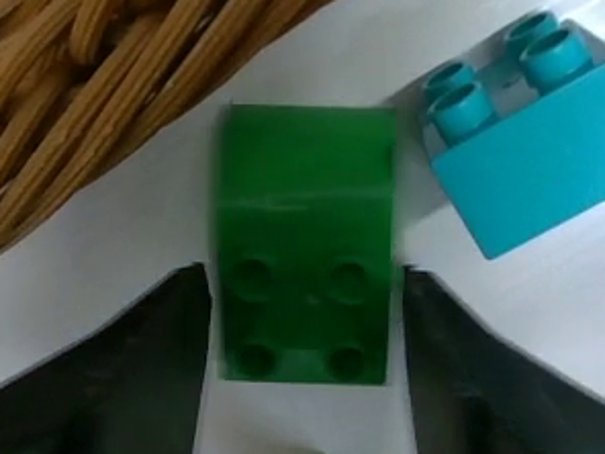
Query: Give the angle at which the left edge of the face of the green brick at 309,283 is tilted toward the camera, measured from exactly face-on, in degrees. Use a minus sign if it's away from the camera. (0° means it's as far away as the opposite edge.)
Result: -4
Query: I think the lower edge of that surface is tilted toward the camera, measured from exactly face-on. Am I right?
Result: nope
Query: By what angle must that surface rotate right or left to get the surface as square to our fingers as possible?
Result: turn it 2 degrees right
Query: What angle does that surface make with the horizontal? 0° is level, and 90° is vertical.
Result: 2 degrees
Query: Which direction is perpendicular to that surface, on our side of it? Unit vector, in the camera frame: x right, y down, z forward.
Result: x=-0.07, y=0.41, z=-0.91
